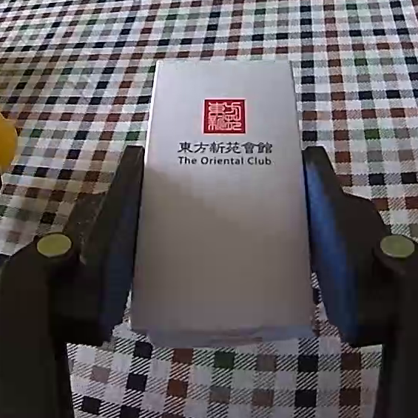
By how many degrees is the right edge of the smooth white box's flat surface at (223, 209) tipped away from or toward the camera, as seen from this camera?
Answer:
1 degree toward
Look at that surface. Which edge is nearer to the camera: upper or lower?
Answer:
lower
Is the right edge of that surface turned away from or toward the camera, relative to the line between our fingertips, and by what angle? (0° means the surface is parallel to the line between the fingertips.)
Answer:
2 degrees toward
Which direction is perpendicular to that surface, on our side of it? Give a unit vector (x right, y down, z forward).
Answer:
[-0.05, -0.33, -0.94]
